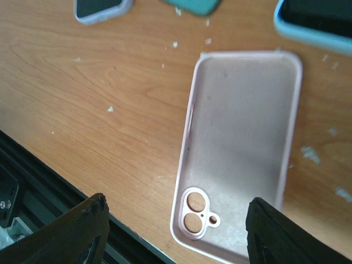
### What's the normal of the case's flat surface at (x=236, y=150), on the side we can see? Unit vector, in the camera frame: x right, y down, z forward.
x=-0.43, y=-0.06, z=-0.90

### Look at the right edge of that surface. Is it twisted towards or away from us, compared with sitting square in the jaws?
towards

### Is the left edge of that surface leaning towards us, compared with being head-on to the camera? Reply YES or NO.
NO

